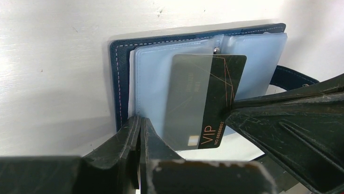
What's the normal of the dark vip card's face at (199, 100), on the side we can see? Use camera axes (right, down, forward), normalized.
(0.29, 0.47, -0.83)
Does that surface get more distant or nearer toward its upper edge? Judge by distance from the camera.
Nearer.
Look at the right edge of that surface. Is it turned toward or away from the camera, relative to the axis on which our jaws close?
Away.
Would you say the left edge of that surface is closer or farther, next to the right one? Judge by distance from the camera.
Closer.
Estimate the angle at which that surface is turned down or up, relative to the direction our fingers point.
22° up.
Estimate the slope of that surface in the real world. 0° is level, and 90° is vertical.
16°.
